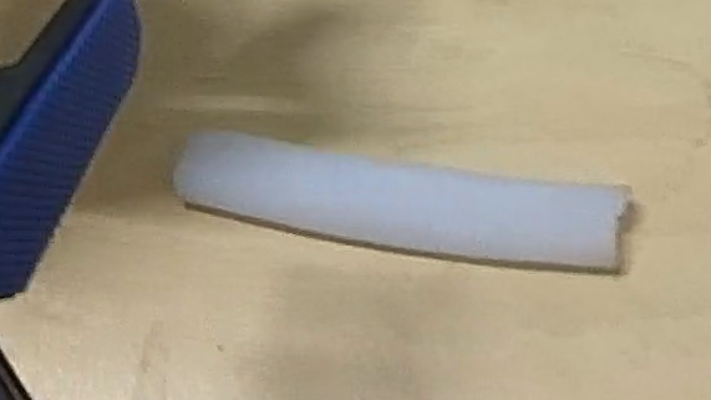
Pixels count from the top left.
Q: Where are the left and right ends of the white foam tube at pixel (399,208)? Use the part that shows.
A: (178,158) and (625,233)
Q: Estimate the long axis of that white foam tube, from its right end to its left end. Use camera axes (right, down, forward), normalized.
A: x=-0.95, y=-0.18, z=0.24
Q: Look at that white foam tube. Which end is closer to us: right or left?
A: right
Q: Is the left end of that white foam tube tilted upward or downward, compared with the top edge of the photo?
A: up
